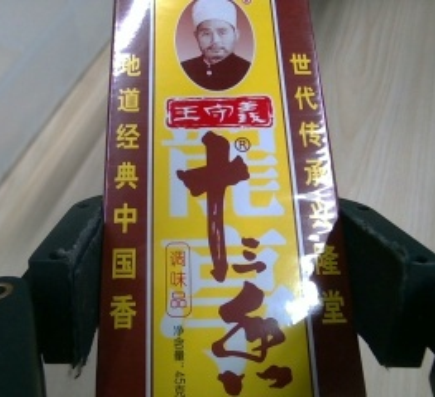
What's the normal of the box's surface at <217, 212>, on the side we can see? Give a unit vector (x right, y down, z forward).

x=0.08, y=-0.27, z=-0.96

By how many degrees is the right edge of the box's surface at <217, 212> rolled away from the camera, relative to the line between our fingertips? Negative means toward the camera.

0

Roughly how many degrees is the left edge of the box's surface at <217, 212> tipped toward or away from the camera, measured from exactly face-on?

5 degrees toward.

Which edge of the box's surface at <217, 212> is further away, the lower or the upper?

Upper.

